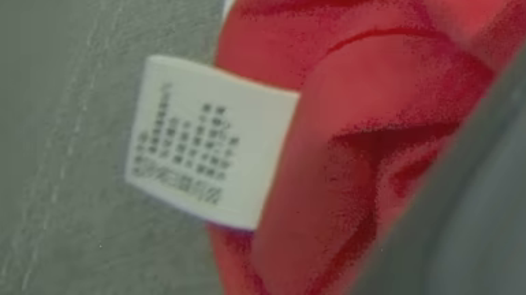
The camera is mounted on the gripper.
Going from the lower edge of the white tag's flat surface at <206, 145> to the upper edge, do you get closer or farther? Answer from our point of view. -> closer
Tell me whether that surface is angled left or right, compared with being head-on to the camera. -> left
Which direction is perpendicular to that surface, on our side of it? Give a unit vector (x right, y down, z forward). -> (-0.64, 0.18, -0.74)
